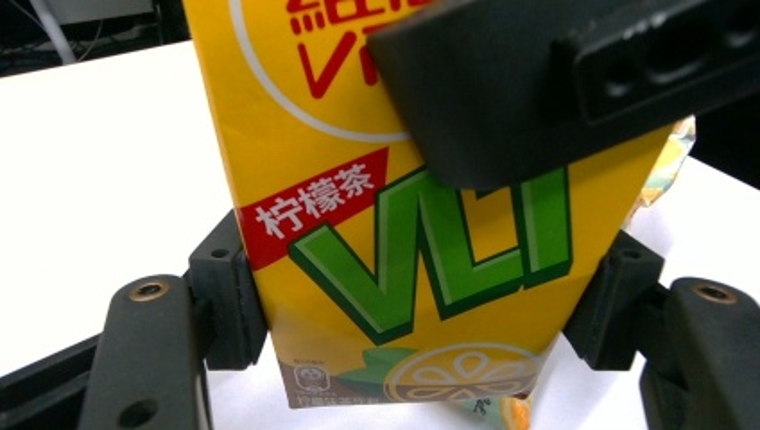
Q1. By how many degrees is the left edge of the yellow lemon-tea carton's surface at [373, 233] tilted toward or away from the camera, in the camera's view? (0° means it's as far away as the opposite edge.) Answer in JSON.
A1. {"direction": "toward", "degrees": 2}

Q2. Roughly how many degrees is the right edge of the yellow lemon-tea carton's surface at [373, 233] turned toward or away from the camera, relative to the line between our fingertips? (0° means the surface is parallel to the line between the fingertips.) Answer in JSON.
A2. {"direction": "away", "degrees": 2}

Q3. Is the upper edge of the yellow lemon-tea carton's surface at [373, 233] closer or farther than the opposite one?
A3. closer

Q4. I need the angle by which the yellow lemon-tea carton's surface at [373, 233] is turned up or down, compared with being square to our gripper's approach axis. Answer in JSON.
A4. {"direction": "down", "degrees": 19}

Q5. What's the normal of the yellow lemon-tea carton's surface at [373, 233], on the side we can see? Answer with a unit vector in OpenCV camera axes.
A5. [0.04, 0.59, -0.80]

